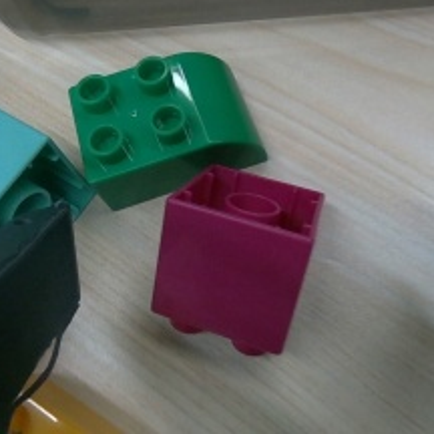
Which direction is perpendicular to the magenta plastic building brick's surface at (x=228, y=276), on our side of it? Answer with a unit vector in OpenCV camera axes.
[-0.24, 0.32, -0.92]
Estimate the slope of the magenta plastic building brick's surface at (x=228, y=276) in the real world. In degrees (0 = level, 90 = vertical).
40°.
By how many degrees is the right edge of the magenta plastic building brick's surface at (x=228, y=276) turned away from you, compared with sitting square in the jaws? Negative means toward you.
-12
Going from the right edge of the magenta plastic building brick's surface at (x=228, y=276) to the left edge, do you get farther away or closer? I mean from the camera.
Farther away.
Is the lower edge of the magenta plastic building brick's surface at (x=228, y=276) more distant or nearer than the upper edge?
More distant.
